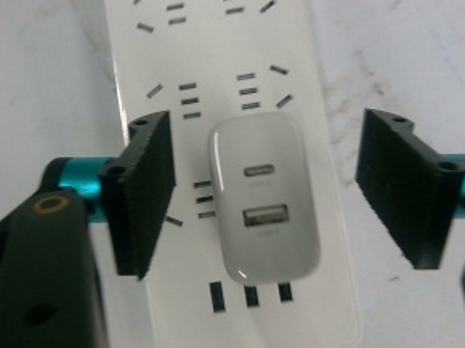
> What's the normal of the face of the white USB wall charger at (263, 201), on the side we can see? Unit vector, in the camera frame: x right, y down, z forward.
x=-0.08, y=-0.03, z=-1.00
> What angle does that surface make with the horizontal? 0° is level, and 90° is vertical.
3°.
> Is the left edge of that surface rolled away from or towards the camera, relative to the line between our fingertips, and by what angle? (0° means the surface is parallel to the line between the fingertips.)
4° away from the camera.
